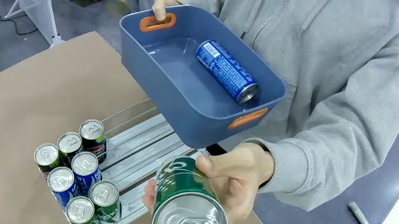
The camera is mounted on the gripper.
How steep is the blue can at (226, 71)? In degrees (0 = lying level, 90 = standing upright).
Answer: 1°
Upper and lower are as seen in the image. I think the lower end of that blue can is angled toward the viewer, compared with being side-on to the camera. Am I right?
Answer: Yes
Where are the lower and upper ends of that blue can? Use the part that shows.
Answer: (252, 97) and (200, 45)
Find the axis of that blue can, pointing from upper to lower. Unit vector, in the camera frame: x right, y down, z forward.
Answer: [0.57, 0.70, -0.43]
